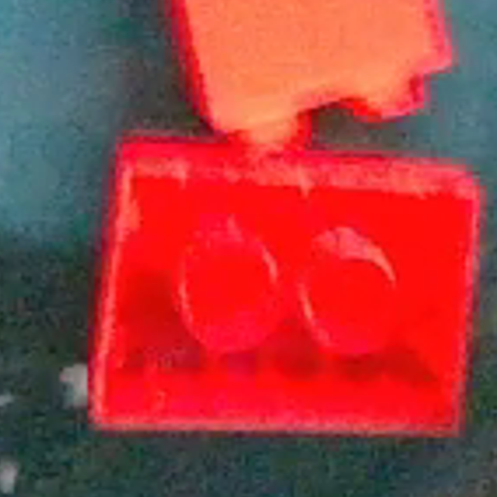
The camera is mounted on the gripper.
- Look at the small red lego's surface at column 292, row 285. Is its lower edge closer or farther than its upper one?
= farther
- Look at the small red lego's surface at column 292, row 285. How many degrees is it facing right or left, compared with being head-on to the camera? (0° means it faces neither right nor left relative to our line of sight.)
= 8 degrees right
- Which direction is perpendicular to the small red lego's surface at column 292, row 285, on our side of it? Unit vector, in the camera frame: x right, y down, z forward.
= [0.10, 0.14, -0.98]
